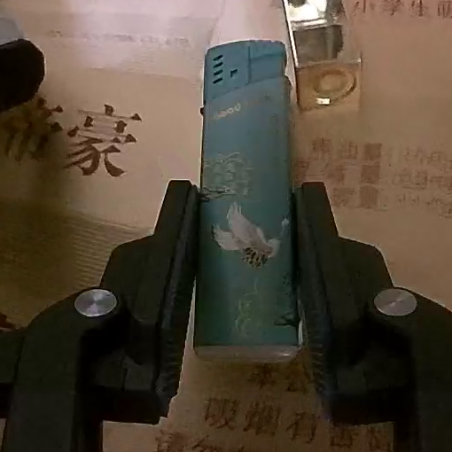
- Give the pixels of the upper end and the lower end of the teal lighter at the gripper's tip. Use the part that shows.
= (243, 41) and (245, 362)
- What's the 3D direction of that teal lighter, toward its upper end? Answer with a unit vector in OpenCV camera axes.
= (0.01, -0.91, 0.41)
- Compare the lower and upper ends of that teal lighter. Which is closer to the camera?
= Lower
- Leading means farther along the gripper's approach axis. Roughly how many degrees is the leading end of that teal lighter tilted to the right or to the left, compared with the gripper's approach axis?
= 1 degree left
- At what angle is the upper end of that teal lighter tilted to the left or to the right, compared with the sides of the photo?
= 0 degrees
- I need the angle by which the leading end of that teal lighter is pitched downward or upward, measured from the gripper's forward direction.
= 33 degrees up
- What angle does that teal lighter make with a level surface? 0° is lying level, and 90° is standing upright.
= 4 degrees
